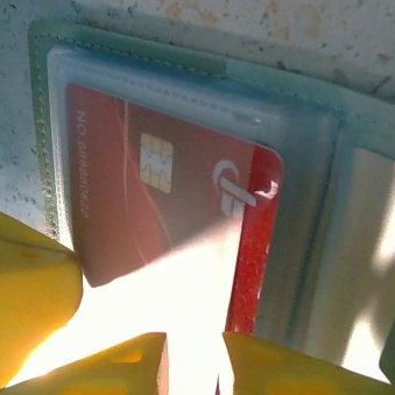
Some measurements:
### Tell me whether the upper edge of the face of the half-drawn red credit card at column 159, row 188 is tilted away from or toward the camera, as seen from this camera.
Toward

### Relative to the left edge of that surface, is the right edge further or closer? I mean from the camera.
Closer

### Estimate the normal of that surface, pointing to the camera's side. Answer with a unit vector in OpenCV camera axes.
[-0.63, 0.33, -0.70]

